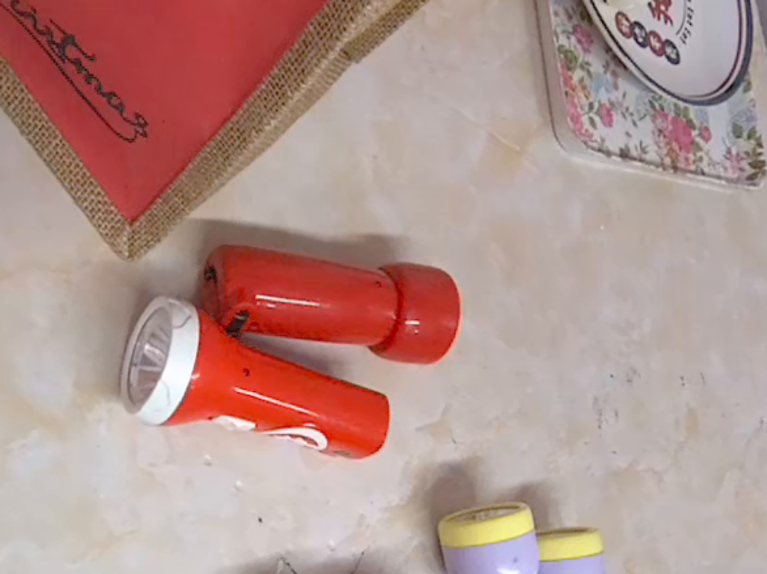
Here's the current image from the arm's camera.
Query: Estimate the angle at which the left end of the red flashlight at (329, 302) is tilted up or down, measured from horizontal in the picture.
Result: 10° up.
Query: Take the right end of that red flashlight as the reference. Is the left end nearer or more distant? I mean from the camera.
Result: Nearer.
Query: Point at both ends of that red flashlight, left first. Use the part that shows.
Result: (202, 281) and (458, 324)
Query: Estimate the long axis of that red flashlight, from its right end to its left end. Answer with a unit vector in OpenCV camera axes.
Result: (-0.83, -0.15, -0.54)
